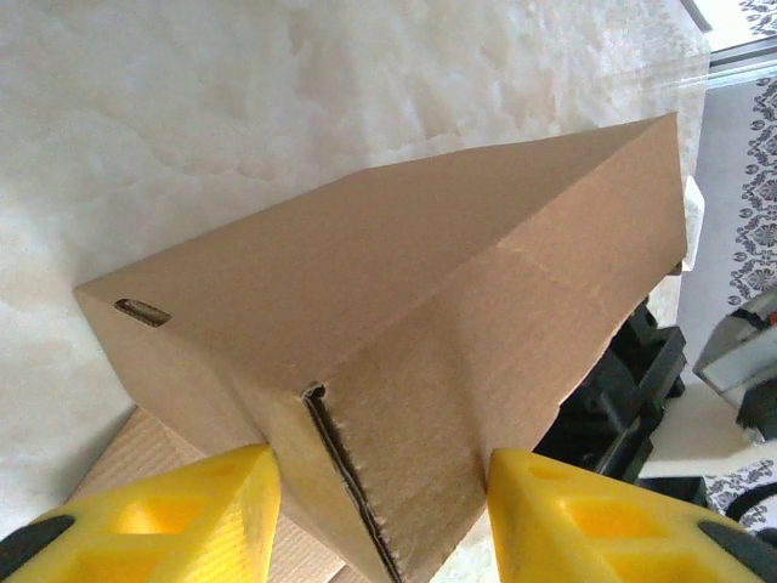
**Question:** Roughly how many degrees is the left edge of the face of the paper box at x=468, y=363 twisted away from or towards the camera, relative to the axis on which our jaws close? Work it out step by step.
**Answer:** Normal (right, down, forward): [0.65, 0.02, -0.76]
Line between the fingertips: [1.00, 0.01, 0.01]
Result: Towards by 40 deg.

